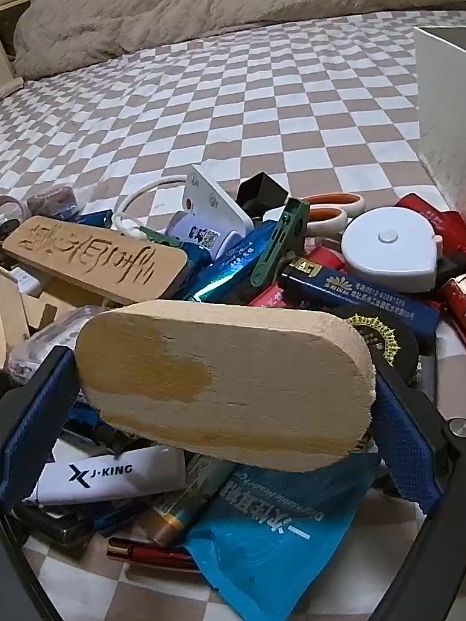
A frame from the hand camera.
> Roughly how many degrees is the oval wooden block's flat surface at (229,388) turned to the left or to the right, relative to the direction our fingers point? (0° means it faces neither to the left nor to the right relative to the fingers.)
Left by 18°.
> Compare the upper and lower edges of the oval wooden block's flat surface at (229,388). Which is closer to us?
Upper.
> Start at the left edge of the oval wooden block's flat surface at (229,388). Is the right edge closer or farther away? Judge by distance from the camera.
Closer.
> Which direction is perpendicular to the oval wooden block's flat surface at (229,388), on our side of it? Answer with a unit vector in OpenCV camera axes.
[-0.28, 0.35, -0.89]
